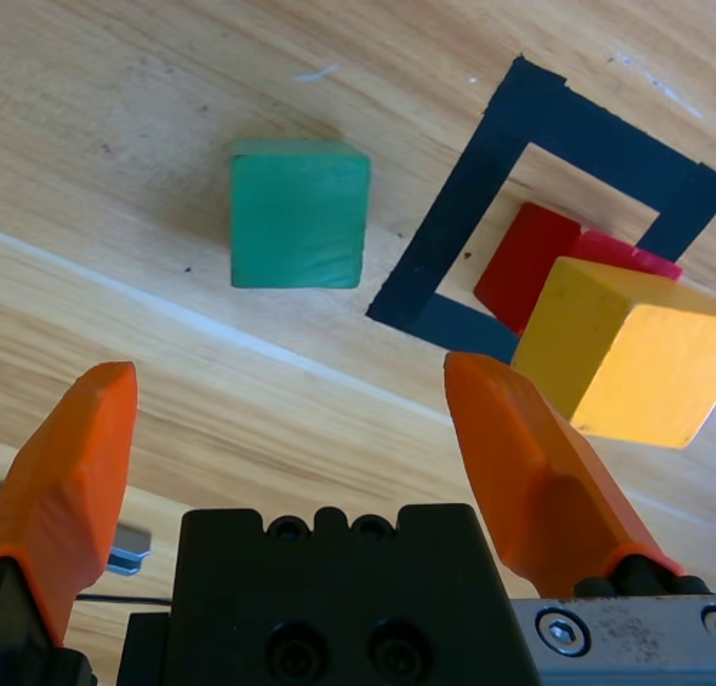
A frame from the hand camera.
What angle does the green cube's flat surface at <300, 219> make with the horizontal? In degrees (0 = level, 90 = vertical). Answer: 1 degree
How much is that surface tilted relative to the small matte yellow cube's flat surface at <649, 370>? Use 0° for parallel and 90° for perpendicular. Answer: 2 degrees
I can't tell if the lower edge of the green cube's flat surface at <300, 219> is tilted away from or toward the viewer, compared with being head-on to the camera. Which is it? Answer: Away
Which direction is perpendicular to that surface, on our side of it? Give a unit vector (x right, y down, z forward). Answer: x=0.21, y=0.42, z=-0.88
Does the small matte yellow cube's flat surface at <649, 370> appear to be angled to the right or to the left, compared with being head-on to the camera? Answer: Right
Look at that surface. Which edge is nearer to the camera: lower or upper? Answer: Upper
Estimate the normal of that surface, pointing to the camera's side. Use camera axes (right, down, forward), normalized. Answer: x=0.18, y=0.44, z=-0.88
